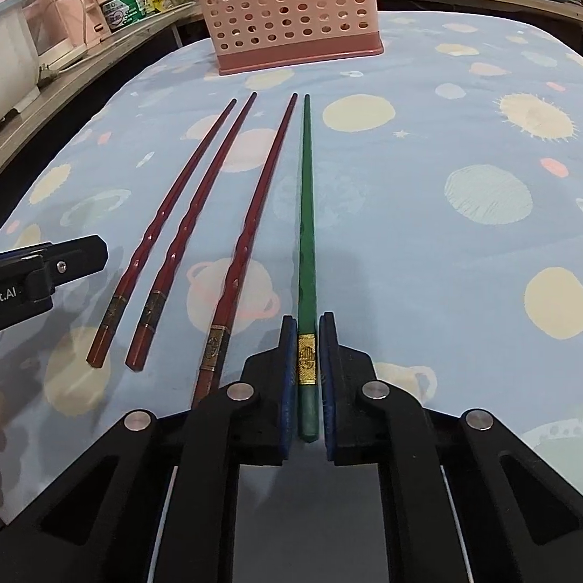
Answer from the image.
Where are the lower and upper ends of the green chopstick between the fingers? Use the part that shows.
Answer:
(308, 442) and (306, 95)
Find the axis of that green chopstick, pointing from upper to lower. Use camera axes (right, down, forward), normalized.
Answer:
x=-0.02, y=0.84, z=-0.54
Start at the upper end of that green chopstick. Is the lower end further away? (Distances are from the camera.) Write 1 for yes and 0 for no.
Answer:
0
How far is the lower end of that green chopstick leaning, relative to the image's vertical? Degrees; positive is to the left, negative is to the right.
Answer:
0
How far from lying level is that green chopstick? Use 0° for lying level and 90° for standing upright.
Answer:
2 deg
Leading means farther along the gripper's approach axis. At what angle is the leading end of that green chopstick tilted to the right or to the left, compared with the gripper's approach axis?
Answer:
1 deg left
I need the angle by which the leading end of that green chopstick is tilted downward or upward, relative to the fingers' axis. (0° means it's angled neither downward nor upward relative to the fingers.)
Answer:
34 deg up
